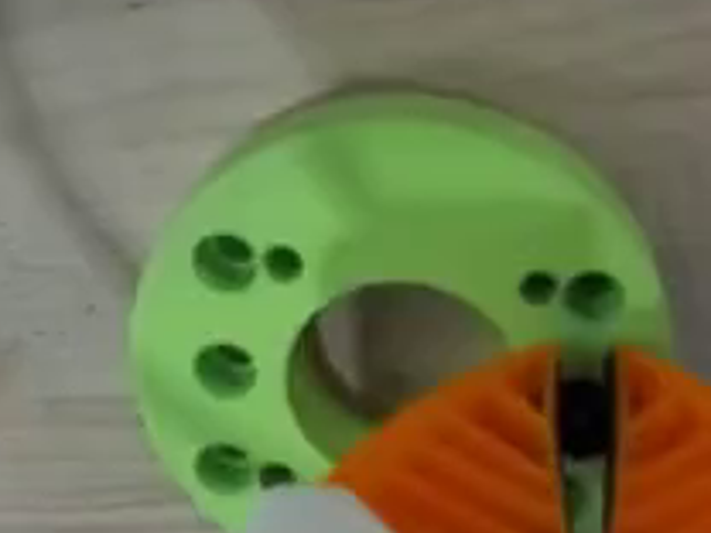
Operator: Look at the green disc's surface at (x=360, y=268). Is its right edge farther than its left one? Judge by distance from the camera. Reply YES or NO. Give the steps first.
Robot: Normal (right, down, forward): (-0.14, 0.34, -0.93)
Result: NO
